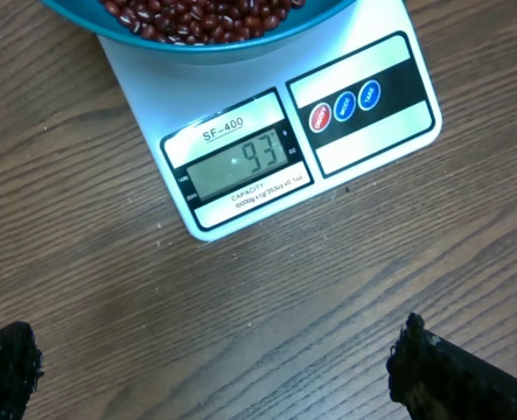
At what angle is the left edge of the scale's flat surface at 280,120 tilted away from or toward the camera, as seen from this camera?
toward the camera by 10°

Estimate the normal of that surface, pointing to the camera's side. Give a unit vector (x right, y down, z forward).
[0.12, 0.15, -0.98]

